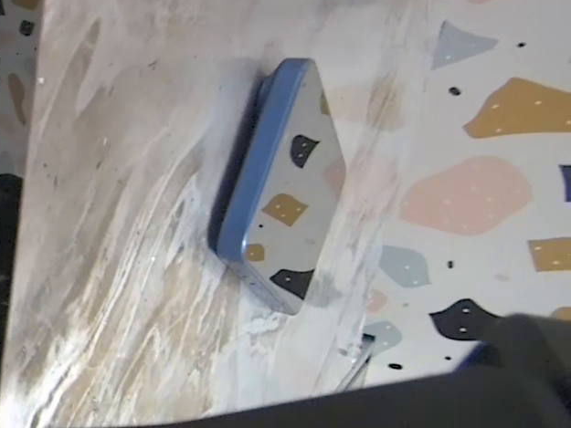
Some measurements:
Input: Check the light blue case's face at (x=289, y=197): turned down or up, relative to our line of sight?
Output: Down
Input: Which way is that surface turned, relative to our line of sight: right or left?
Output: Right
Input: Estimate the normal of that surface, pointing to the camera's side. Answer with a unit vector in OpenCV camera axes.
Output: (0.95, 0.22, -0.22)
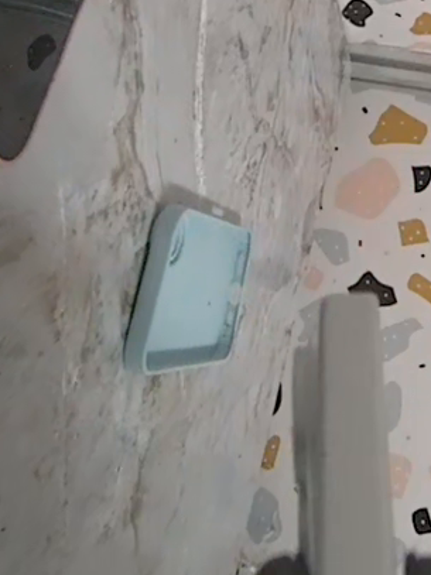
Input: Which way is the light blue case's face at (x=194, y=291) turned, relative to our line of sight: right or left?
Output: Right
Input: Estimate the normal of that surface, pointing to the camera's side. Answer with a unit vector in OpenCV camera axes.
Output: (0.93, 0.24, -0.28)
